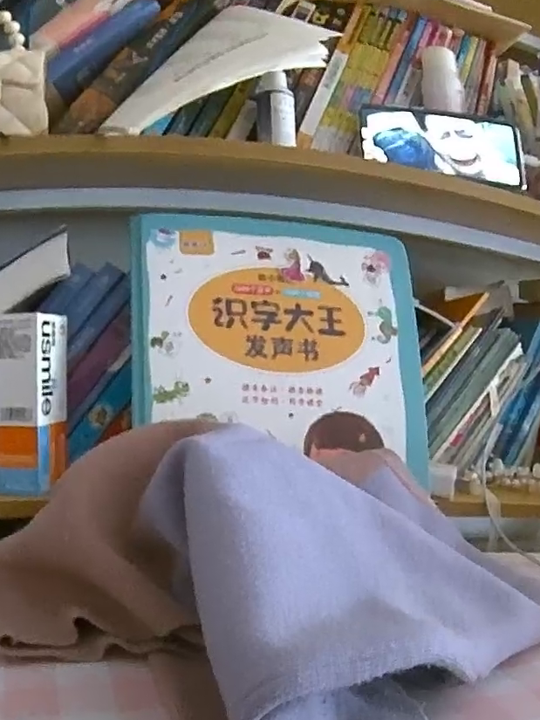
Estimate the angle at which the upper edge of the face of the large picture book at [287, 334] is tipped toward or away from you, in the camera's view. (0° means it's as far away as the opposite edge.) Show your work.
Normal (right, down, forward): x=0.26, y=-0.29, z=-0.92
Result: away by 20°
